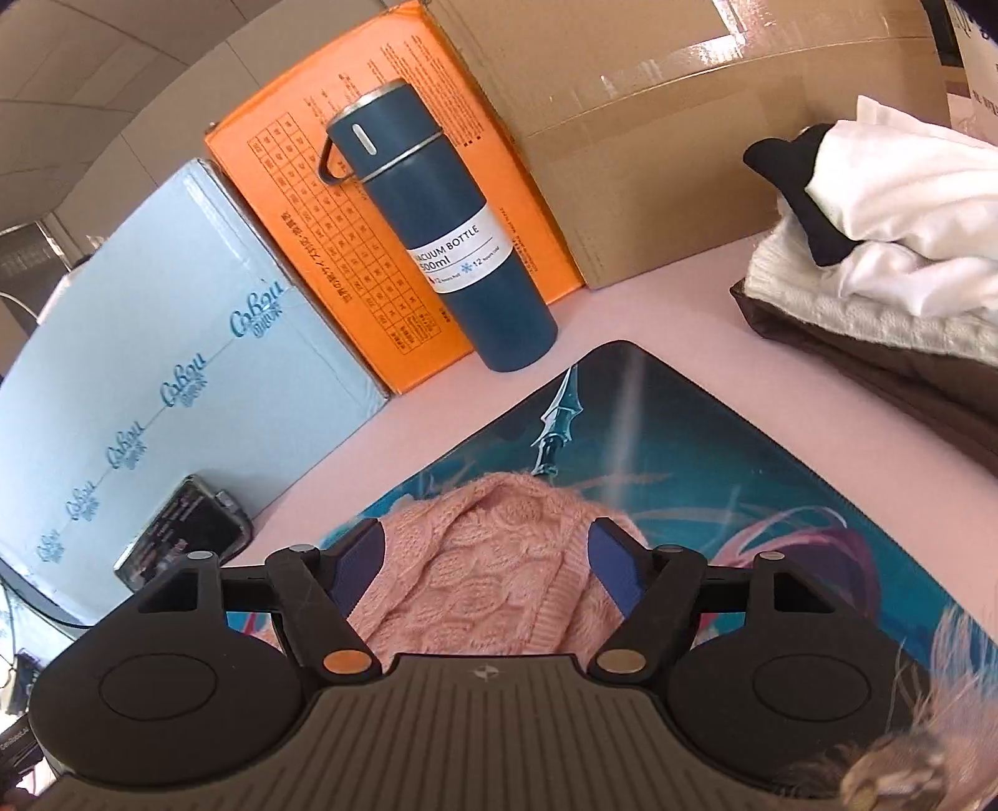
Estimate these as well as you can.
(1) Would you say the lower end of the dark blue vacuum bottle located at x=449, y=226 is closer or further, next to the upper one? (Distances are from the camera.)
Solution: further
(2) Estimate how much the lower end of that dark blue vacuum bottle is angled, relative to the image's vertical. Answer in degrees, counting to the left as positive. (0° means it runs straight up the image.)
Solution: -32
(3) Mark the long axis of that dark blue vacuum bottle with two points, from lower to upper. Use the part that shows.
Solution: x=532, y=362 and x=363, y=95
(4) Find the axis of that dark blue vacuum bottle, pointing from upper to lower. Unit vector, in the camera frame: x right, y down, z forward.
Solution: x=0.46, y=0.68, z=0.57
